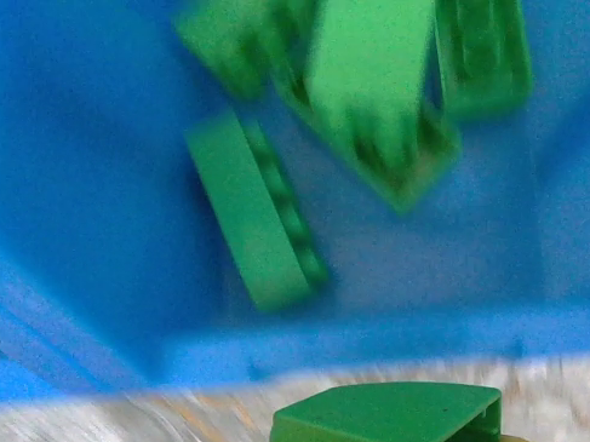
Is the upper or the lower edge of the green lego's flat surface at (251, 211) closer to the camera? the lower edge
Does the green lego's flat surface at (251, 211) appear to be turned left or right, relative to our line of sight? left
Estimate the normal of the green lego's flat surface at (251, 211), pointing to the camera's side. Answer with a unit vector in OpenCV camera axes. (-0.19, -0.21, -0.96)
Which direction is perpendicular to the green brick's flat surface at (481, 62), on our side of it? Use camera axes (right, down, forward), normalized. (-0.17, -0.13, -0.98)
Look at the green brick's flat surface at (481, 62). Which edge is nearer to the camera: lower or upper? the lower edge
